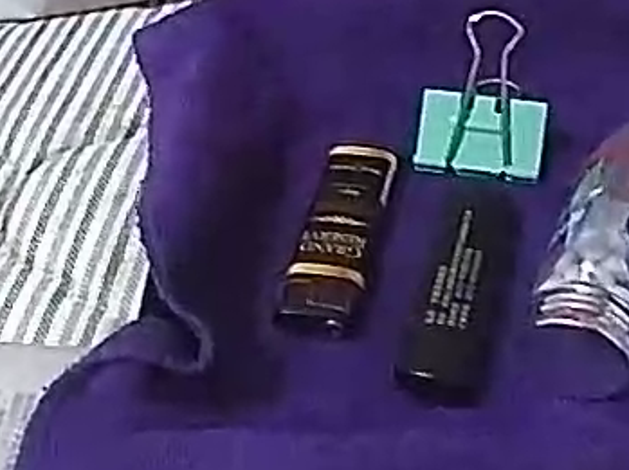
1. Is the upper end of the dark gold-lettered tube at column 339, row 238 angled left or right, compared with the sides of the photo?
right
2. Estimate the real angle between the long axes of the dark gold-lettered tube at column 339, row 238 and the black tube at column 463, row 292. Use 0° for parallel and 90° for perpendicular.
3°
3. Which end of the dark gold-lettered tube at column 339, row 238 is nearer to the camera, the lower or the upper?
lower
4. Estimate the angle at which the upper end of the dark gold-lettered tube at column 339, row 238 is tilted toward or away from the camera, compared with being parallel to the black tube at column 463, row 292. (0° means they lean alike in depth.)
1° away
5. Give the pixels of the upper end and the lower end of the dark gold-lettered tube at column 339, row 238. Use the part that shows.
column 369, row 143 and column 310, row 334
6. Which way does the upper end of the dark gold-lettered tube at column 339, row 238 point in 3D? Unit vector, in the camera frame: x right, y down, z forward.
x=0.22, y=-0.69, z=0.69
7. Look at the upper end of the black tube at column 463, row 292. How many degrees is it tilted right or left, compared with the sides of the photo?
15° right
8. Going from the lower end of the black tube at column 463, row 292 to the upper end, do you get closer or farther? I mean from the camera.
farther
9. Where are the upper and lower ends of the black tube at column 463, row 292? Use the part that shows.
column 492, row 183 and column 434, row 401
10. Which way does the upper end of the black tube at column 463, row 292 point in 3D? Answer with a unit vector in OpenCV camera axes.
x=0.27, y=-0.68, z=0.68
